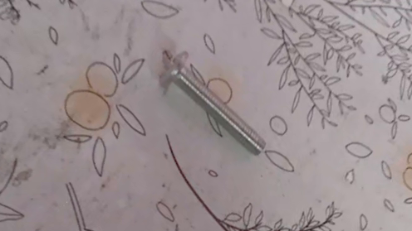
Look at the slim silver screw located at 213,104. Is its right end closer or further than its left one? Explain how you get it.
Ends: right 263,151; left 161,55
Axis, left to right (right, down, forward): (0.74, 0.63, 0.23)
Result: further
